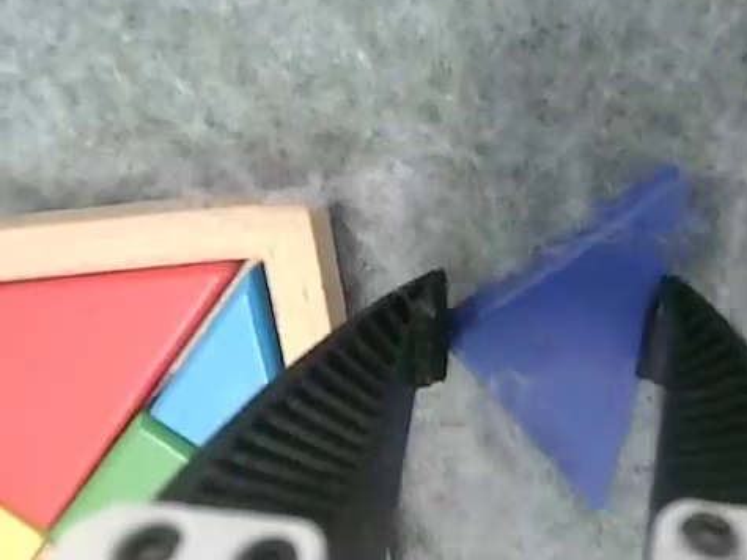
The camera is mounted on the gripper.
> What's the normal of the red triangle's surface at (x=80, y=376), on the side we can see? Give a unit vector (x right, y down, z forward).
x=-0.28, y=0.35, z=-0.89
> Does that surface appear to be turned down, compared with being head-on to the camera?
Yes
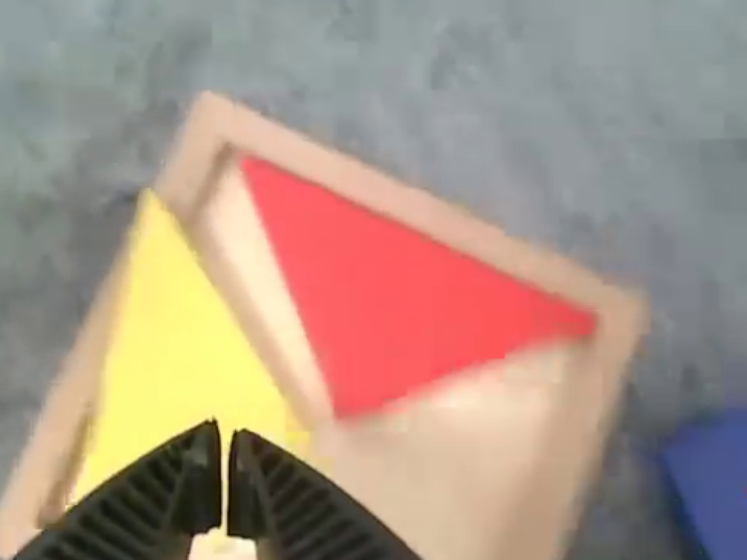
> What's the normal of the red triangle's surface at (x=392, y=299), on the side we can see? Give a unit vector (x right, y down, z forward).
x=0.17, y=-0.26, z=-0.95
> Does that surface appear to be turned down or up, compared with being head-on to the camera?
Up
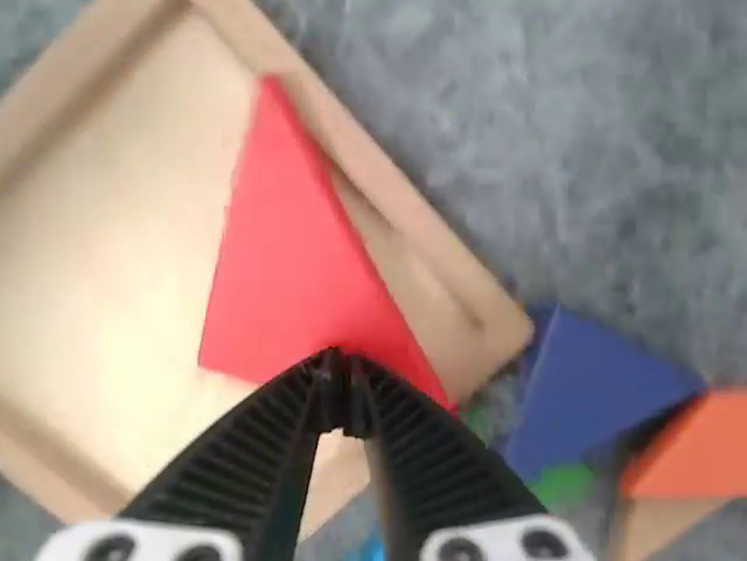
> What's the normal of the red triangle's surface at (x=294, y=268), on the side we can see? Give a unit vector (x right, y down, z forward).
x=0.00, y=0.24, z=-0.97
